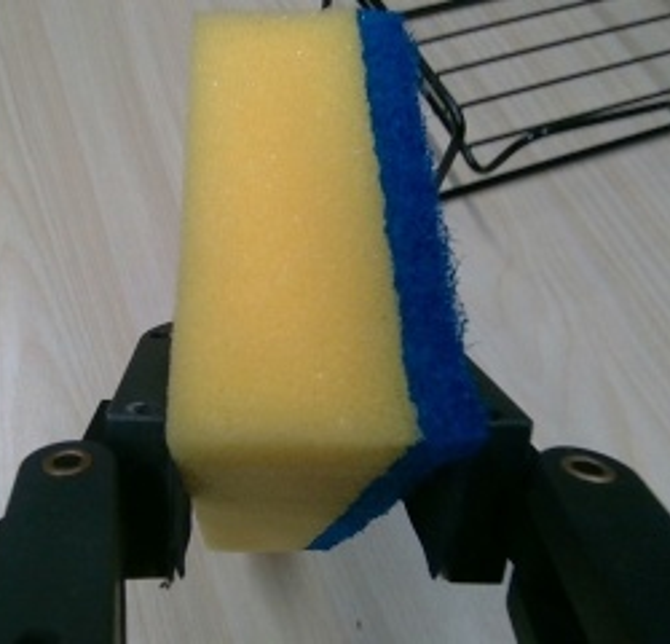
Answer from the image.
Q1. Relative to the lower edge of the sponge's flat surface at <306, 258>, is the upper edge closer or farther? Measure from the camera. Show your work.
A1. Normal (right, down, forward): x=0.15, y=-0.36, z=-0.92
Result: Farther

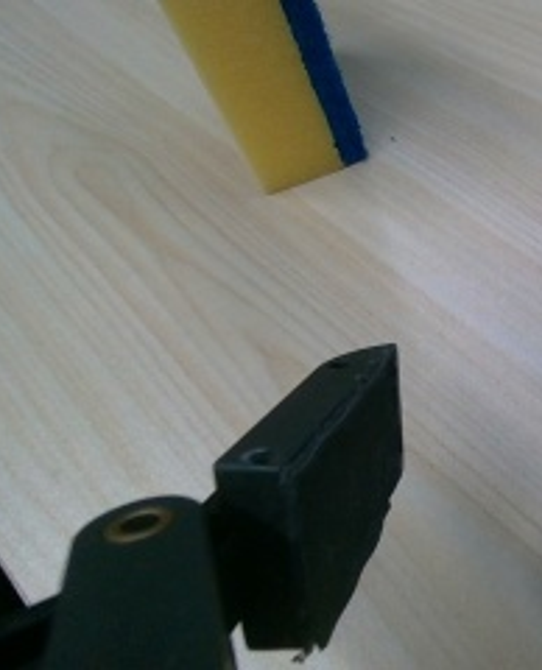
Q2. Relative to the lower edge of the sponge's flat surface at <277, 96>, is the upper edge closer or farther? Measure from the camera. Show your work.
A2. Normal (right, down, forward): x=0.22, y=0.75, z=-0.63
Result: Closer

